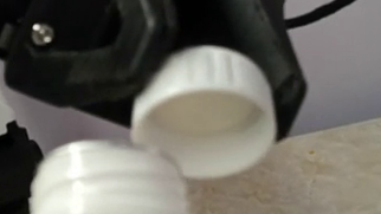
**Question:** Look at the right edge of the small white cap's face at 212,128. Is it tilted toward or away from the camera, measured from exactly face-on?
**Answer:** away

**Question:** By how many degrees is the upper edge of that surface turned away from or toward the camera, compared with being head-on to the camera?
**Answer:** toward by 52 degrees

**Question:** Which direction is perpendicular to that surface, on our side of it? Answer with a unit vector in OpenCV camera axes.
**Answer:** (0.10, 0.76, -0.64)

